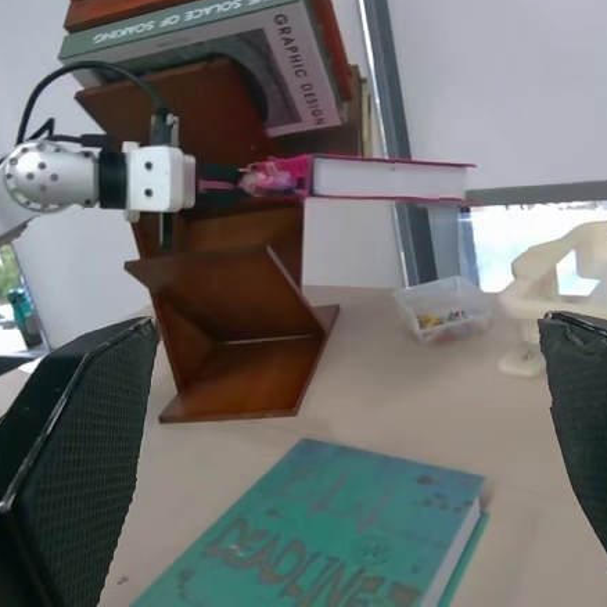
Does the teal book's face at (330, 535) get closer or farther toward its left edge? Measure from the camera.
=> farther
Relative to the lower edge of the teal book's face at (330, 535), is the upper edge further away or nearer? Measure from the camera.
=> further away
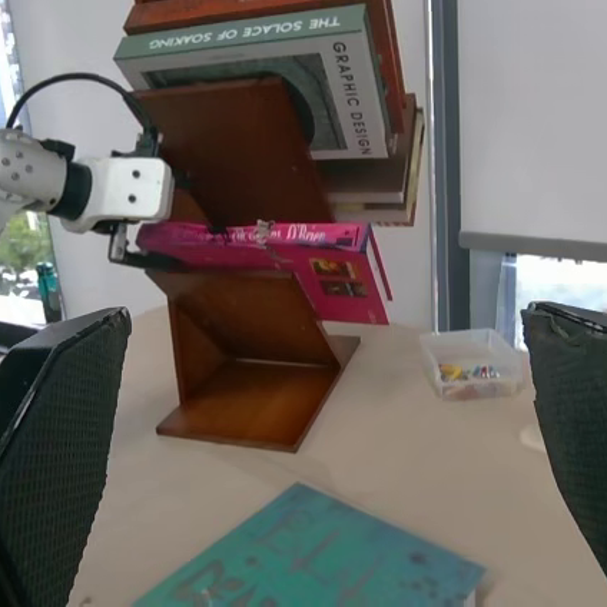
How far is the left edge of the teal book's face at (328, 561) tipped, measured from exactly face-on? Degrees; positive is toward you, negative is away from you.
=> -6
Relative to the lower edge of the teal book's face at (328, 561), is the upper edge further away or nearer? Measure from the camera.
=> further away
